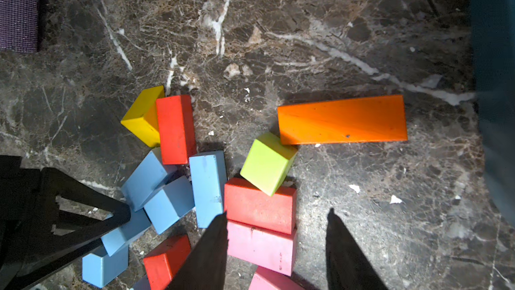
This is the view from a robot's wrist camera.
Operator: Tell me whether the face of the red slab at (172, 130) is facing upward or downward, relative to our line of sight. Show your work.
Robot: Normal (right, down, forward): (-0.38, 0.20, -0.90)
Result: down
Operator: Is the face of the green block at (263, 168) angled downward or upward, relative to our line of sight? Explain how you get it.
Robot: Normal (right, down, forward): (-0.40, 0.20, -0.89)
Result: down
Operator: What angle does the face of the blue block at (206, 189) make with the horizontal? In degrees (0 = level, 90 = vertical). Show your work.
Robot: Normal (right, down, forward): (-0.38, 0.23, -0.89)
Up: (-0.39, 0.22, -0.90)
Result: 1°
